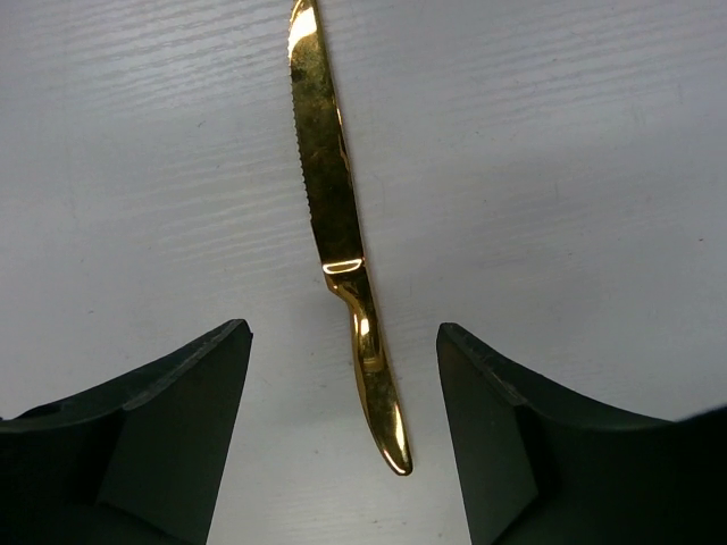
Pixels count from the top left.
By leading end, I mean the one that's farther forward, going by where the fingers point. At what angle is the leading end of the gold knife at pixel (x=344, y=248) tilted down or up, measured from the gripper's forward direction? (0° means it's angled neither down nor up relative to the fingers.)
59° up
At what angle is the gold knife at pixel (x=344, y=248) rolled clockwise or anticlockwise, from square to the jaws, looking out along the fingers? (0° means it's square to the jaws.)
14° anticlockwise
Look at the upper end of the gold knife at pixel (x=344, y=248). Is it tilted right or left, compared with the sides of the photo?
Left
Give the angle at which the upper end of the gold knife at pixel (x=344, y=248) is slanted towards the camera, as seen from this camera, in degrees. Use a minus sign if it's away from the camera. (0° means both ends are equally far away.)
19
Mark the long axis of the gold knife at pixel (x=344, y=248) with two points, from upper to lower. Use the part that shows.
(x=289, y=2) and (x=395, y=477)
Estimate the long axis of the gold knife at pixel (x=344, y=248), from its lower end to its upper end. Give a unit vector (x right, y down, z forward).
[-0.20, -0.93, -0.31]
